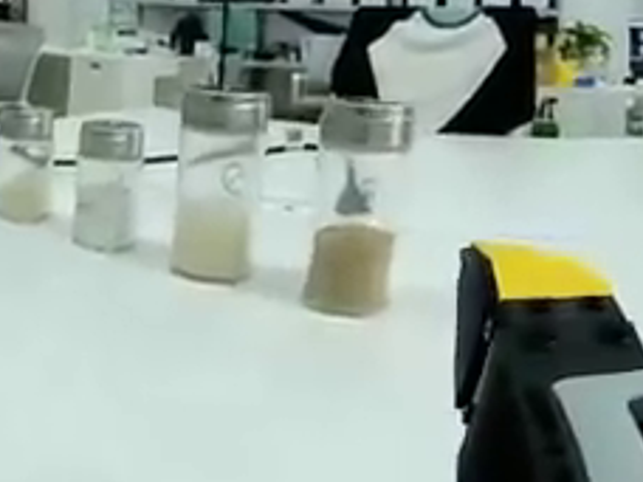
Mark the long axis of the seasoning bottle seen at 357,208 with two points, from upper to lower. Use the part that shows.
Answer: 366,101 and 343,313
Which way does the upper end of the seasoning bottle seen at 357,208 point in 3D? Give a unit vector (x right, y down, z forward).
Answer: [0.08, -0.94, -0.32]
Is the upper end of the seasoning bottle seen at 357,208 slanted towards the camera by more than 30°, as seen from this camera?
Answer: No.
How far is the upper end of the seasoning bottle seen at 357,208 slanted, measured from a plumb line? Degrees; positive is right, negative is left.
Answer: 0
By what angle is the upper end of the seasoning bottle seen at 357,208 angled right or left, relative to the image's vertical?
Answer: 6° right.
